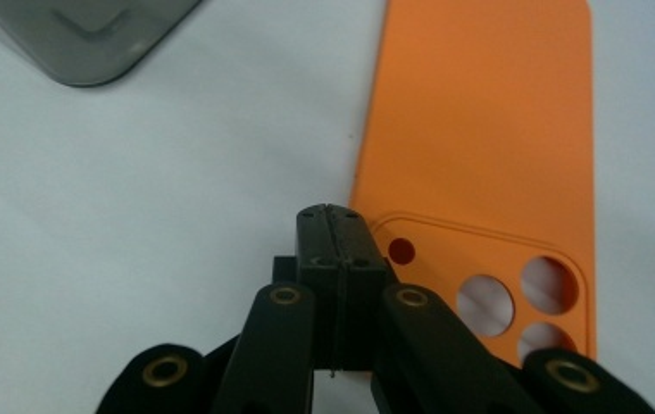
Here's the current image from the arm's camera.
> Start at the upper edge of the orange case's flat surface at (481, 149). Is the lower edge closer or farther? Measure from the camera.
Closer.
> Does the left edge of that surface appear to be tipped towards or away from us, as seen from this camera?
Towards.
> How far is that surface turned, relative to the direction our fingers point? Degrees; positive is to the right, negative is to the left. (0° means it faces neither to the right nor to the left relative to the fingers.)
2
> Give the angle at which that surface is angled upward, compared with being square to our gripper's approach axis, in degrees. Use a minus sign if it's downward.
30
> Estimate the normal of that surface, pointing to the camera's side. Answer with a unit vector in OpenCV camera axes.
(0.13, -0.22, -0.97)
